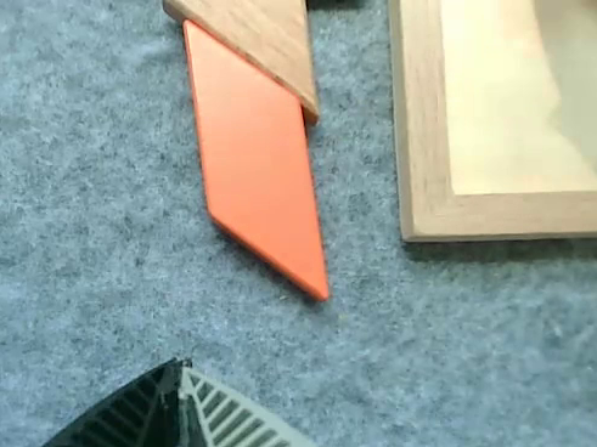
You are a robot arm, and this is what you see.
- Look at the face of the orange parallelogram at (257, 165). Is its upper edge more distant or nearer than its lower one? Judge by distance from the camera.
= More distant
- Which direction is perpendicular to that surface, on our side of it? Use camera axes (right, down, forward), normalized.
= (0.14, -0.19, -0.97)
